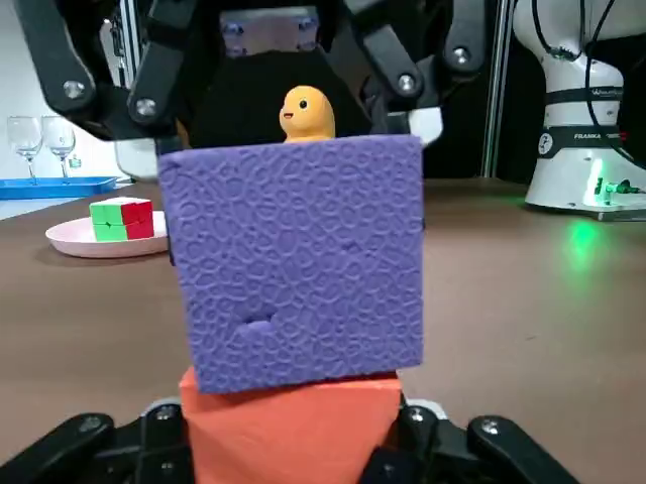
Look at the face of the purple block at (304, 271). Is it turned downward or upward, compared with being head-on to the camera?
down
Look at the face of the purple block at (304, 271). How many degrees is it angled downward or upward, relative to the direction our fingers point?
4 degrees down
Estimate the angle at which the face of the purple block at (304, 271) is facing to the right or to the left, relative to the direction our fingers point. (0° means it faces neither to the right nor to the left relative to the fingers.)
8 degrees right
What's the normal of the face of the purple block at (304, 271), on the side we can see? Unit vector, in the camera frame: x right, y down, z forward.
x=0.11, y=0.18, z=-0.98
